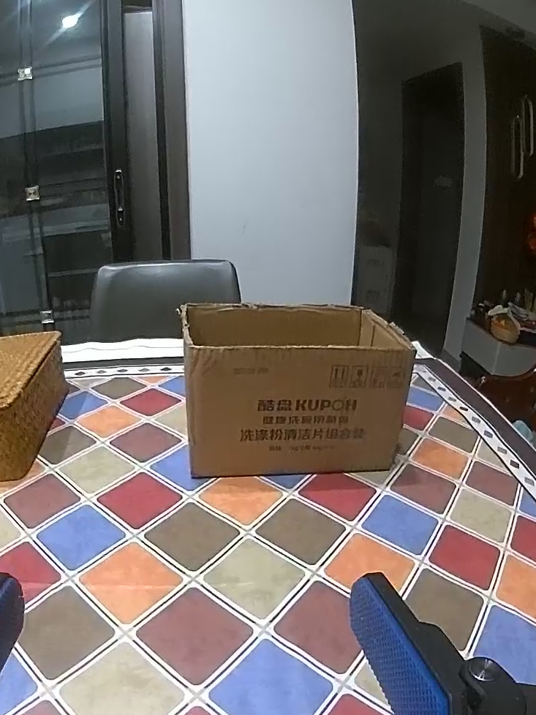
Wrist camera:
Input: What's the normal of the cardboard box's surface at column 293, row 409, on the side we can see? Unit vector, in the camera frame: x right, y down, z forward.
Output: x=0.17, y=0.40, z=-0.90
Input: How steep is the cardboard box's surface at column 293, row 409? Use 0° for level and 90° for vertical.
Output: 88°
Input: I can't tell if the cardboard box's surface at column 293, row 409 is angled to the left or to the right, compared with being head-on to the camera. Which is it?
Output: right
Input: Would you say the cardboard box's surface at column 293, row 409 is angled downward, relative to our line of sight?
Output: yes
